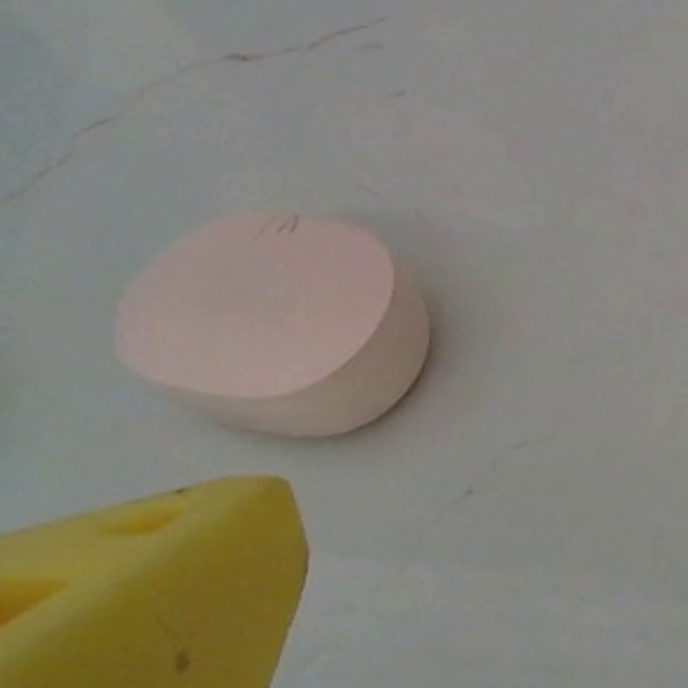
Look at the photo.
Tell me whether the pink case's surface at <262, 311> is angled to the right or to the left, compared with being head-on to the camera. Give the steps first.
Normal (right, down, forward): (-0.47, -0.46, -0.75)
Result: To the left
